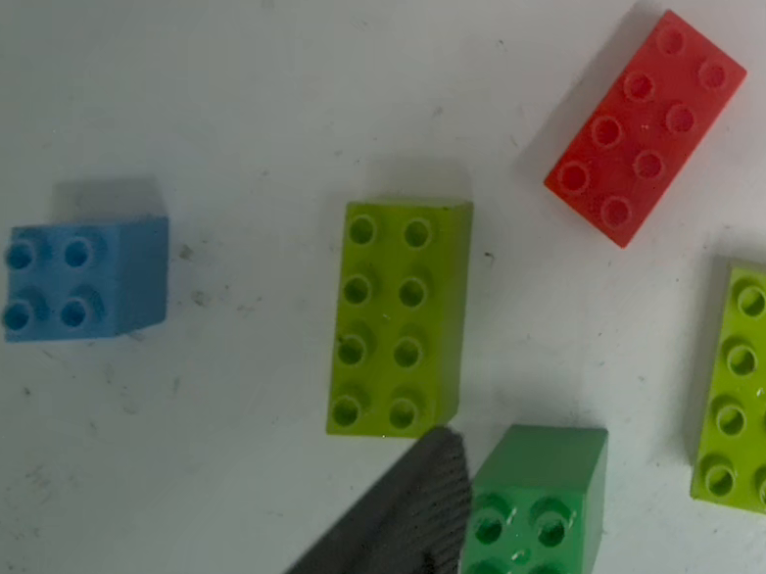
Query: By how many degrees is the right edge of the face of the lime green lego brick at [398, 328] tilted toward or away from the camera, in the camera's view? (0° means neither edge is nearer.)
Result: Toward the camera by 25°
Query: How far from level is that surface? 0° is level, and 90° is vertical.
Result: 1°
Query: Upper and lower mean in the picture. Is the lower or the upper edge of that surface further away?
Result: The lower edge
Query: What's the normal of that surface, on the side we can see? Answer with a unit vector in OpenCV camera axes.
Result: [-0.44, 0.17, -0.88]
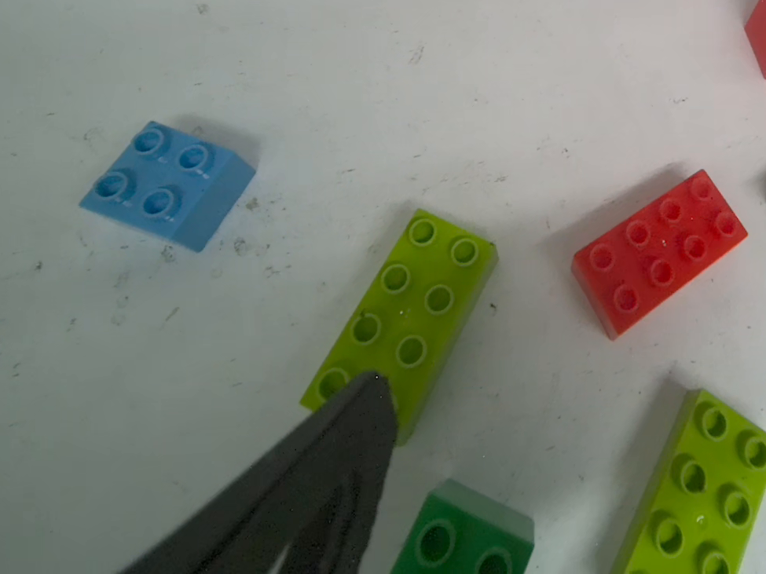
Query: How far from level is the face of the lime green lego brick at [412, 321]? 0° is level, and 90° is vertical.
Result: 4°
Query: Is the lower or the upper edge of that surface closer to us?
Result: The lower edge
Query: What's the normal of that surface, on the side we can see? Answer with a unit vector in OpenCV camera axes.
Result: [-0.26, -0.26, -0.93]
